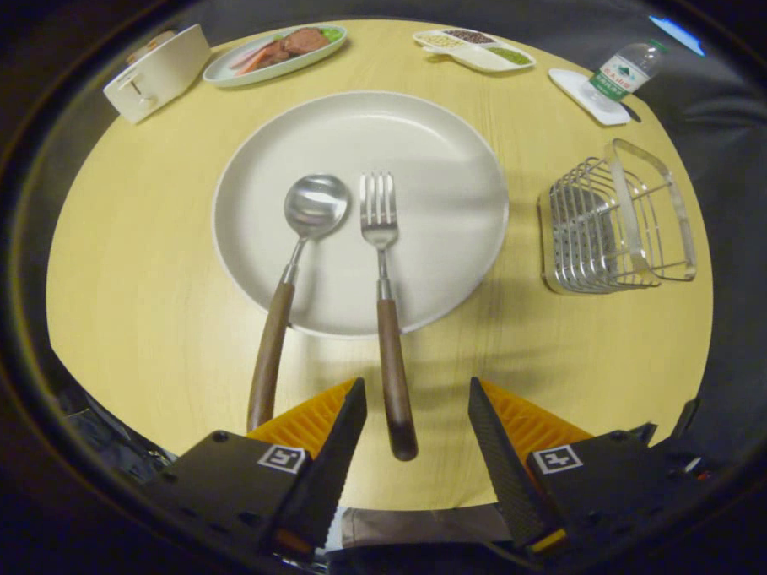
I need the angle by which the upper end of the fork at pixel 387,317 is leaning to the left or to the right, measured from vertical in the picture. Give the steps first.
Ends: upper 378,173; lower 407,460
Result: 6° to the left.

